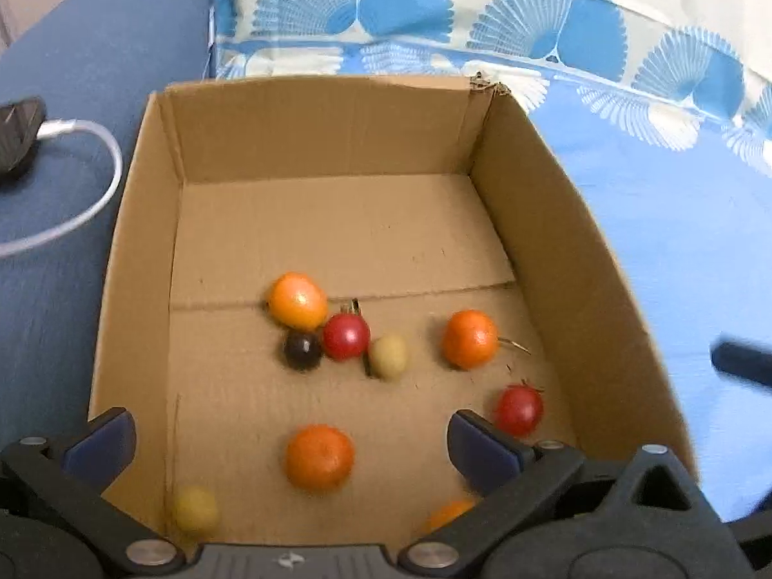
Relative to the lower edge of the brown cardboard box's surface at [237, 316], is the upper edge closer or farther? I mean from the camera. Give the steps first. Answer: Normal (right, down, forward): x=0.15, y=-0.57, z=-0.81
Result: Farther
